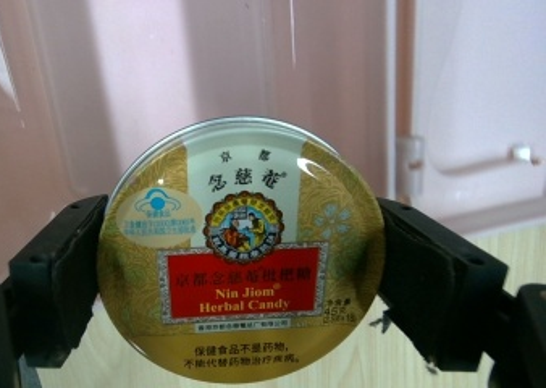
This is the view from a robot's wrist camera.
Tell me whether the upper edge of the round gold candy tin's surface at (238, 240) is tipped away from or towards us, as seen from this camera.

Towards.

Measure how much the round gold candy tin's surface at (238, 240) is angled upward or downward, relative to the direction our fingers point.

0°.

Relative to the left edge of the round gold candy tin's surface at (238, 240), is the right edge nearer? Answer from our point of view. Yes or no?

No.

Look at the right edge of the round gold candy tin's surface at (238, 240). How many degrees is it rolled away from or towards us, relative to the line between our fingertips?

Away by 3°.

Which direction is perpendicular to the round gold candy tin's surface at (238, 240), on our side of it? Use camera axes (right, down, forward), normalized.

[0.24, 0.30, -0.92]

